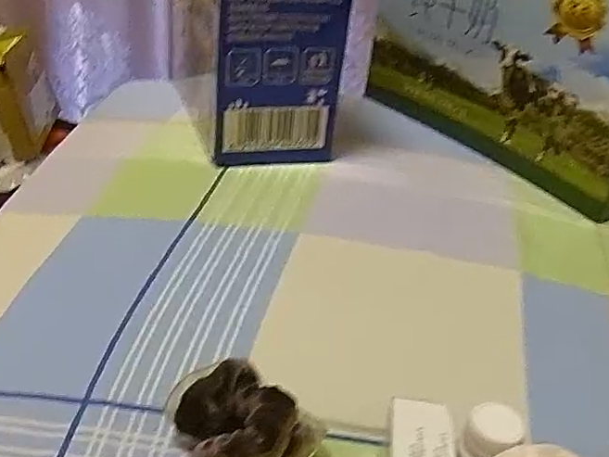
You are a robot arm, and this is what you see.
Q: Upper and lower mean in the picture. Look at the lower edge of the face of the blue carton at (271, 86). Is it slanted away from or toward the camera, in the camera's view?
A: away from the camera
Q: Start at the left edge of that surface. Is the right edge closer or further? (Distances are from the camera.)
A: further
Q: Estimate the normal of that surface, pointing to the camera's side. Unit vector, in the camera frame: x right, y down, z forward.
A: x=0.26, y=0.51, z=-0.82
